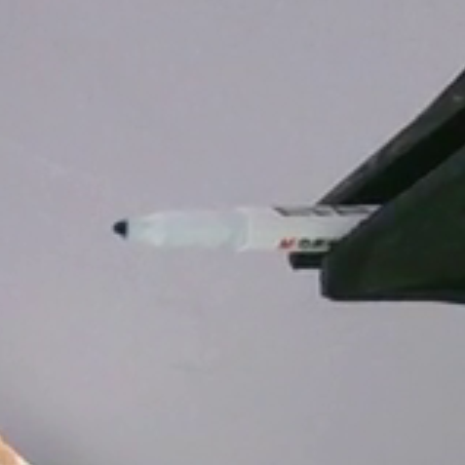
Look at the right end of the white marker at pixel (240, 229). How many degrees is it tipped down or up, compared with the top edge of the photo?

up by 1 degree

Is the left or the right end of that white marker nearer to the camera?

the left end

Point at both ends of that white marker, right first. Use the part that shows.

(371, 227) and (115, 230)

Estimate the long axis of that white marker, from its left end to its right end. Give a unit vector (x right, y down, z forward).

[0.93, 0.02, 0.37]

